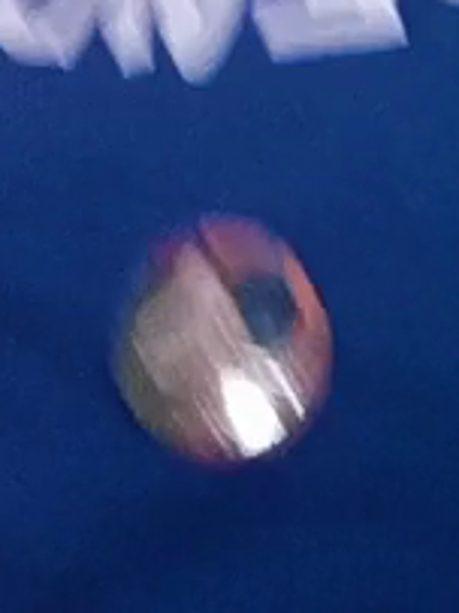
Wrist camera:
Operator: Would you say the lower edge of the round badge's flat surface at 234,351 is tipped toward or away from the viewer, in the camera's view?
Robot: toward
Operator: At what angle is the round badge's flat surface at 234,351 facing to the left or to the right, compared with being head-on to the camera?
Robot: 13 deg left
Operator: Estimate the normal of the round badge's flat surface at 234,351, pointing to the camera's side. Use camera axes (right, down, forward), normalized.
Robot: [-0.23, -0.20, -0.95]
